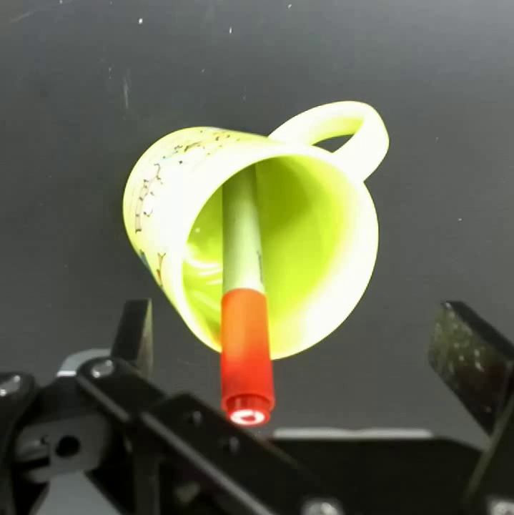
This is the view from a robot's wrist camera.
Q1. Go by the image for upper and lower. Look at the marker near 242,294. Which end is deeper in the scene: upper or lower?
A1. Upper

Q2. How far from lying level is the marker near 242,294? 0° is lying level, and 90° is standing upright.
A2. 55 degrees

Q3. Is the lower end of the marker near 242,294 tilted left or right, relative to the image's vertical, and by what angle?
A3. Right by 2 degrees

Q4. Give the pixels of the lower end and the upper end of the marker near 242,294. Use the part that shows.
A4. 248,425 and 237,167

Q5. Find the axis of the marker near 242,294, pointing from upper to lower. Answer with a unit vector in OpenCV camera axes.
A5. x=0.05, y=0.74, z=-0.67

